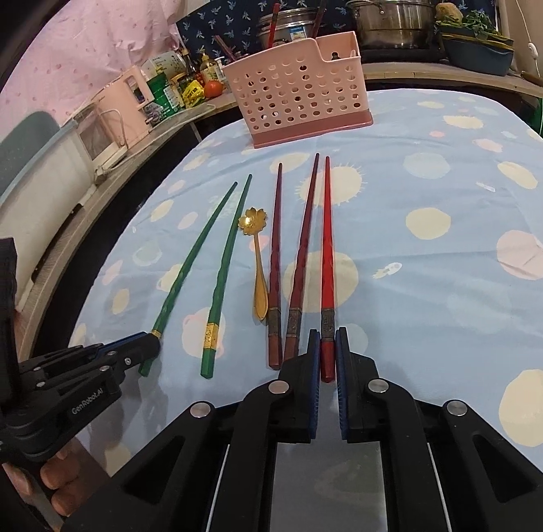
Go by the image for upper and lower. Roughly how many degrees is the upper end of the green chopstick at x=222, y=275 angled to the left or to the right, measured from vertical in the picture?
to the right by 12 deg
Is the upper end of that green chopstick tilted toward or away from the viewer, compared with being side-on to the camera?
away from the viewer
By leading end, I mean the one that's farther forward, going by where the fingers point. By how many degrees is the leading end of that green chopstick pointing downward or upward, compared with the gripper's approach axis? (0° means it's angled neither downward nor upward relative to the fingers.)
upward by 38 deg
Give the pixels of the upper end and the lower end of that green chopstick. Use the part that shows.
x=251, y=174 and x=206, y=378
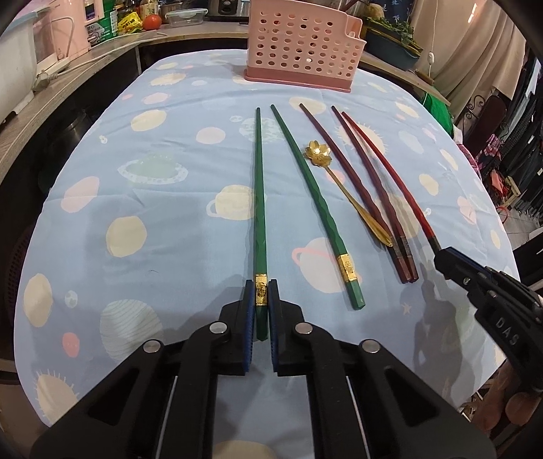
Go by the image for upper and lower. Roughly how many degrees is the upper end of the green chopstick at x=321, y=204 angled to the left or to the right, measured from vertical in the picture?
to the left by 24 deg
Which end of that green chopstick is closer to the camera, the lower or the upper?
the lower end
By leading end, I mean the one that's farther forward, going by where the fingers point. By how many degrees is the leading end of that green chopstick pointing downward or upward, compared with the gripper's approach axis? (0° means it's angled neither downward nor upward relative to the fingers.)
upward by 46 deg
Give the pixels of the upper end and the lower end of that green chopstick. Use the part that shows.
x=271, y=105 and x=360, y=308
